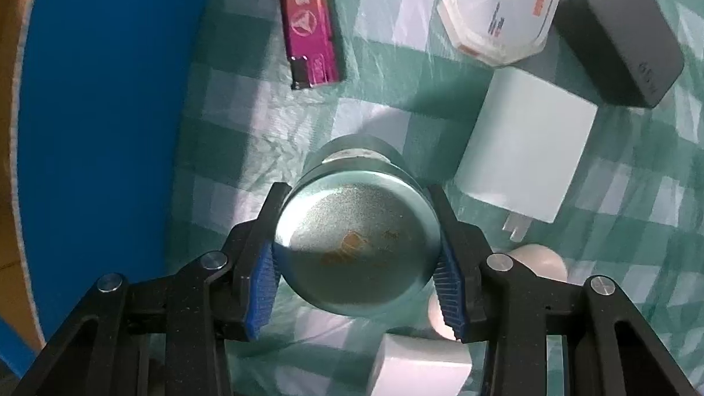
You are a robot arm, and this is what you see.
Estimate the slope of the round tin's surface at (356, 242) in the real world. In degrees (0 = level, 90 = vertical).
4 degrees

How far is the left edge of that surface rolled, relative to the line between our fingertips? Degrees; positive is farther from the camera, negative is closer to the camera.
1

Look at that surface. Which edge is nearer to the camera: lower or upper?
Upper

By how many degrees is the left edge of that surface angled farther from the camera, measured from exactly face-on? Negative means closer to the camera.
1

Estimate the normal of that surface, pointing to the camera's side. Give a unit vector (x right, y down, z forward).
(-0.02, 0.29, -0.96)

